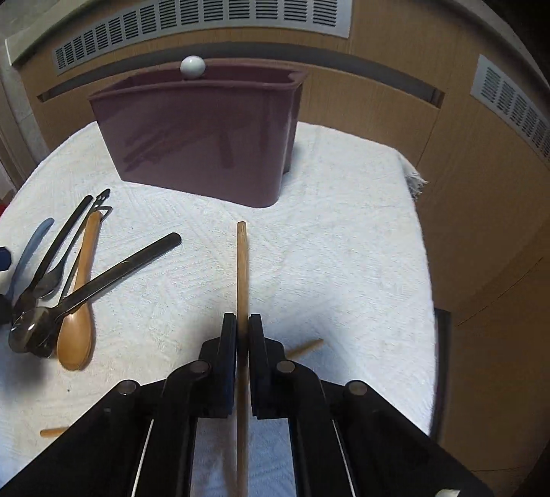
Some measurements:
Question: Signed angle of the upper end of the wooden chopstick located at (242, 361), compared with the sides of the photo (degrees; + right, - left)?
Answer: 0

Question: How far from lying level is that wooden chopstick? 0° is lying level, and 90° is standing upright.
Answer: 0 degrees

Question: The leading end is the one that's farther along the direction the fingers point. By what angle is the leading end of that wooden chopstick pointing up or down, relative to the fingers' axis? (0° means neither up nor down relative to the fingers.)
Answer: up by 42 degrees

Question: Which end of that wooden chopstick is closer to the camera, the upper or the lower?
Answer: lower

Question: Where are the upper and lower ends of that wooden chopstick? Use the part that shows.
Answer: (243, 221) and (242, 496)

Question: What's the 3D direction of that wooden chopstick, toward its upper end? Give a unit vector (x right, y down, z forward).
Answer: (-0.07, -0.81, 0.58)

